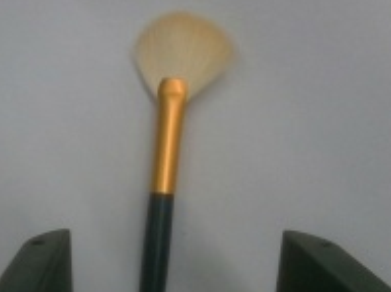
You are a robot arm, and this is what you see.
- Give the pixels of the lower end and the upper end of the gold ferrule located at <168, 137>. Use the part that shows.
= <162, 193> and <173, 78>
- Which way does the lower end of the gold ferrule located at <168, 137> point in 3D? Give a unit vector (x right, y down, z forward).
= x=-0.08, y=0.97, z=-0.25
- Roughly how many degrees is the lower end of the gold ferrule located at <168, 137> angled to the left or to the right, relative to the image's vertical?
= Left by 5°.
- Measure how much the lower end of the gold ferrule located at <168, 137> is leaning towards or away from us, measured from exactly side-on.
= Towards by 15°.
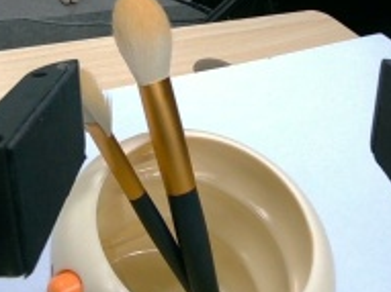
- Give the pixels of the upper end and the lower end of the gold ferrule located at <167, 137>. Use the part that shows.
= <154, 82> and <181, 194>
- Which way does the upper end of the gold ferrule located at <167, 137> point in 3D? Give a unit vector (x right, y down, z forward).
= x=-0.23, y=-0.95, z=-0.23
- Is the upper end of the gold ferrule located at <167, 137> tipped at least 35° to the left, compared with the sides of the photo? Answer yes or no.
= No.
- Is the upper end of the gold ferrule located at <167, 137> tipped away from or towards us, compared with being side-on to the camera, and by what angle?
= Towards by 11°.
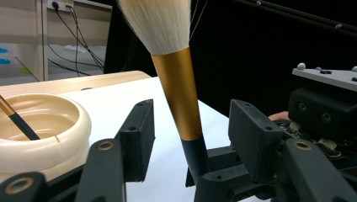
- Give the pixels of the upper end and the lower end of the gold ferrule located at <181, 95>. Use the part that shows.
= <171, 50> and <192, 140>
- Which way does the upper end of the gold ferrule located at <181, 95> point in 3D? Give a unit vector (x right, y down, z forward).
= x=-0.21, y=-0.85, z=-0.49
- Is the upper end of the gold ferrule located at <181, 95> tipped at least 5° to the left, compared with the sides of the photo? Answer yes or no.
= Yes.
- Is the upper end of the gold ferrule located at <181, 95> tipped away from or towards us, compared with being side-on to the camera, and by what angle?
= Towards by 30°.
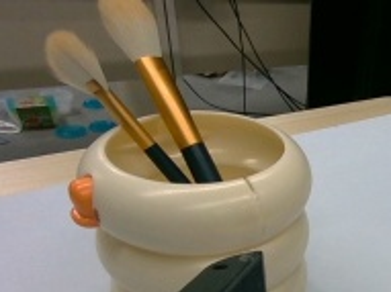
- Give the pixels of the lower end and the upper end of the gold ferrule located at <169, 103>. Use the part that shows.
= <191, 145> and <145, 57>
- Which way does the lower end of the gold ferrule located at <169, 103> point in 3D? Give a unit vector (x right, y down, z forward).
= x=0.41, y=0.91, z=-0.09
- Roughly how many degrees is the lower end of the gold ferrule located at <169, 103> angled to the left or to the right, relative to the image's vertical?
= Right by 28°.
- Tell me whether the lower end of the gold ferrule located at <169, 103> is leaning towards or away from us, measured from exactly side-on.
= Towards.
